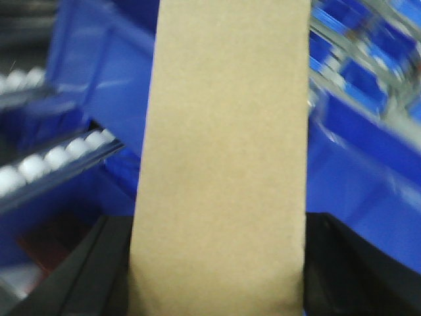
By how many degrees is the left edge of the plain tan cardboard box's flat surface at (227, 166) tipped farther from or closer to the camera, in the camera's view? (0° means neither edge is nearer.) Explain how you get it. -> Normal (right, down, forward): (-0.06, -0.14, -0.99)
Result: 0°
